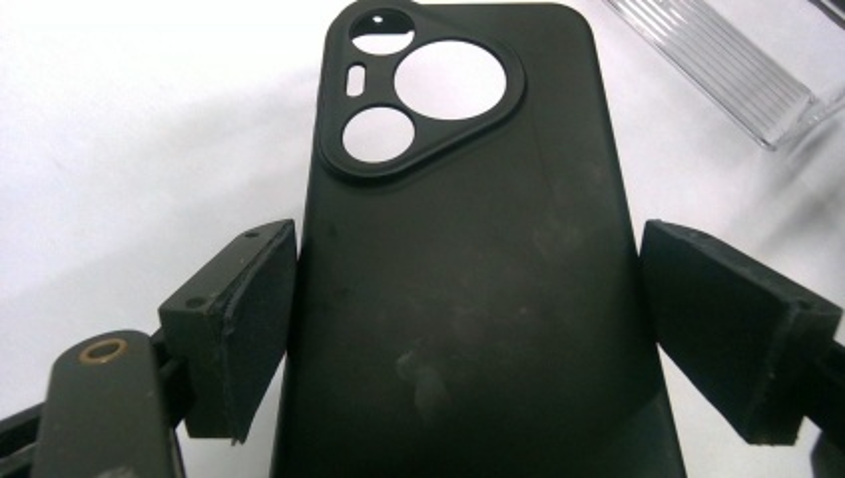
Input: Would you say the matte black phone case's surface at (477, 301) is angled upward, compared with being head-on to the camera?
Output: Yes
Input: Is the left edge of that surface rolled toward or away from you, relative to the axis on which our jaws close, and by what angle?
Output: 1 degree away
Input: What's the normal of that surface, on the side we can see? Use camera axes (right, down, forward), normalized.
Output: [-0.03, -0.38, -0.93]
